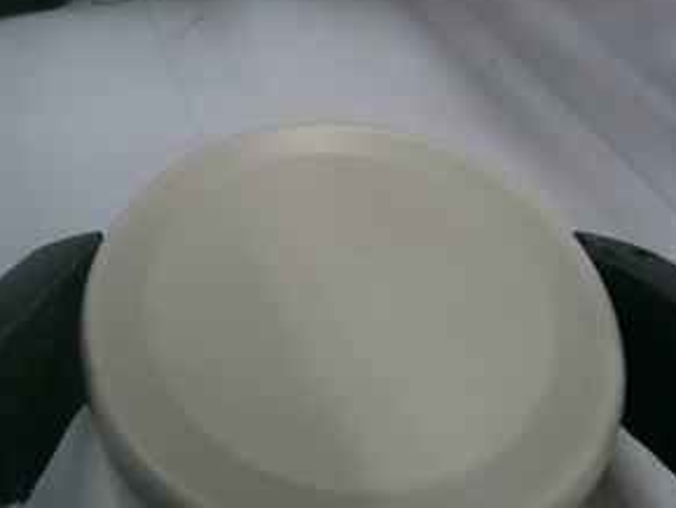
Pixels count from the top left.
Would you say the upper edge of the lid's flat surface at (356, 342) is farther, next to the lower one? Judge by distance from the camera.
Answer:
Yes
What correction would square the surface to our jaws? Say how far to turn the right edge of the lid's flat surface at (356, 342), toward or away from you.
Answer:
0 degrees
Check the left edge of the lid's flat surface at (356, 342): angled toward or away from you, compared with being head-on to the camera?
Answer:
Toward
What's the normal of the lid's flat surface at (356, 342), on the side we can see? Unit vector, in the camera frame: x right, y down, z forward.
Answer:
(0.10, -0.55, -0.83)
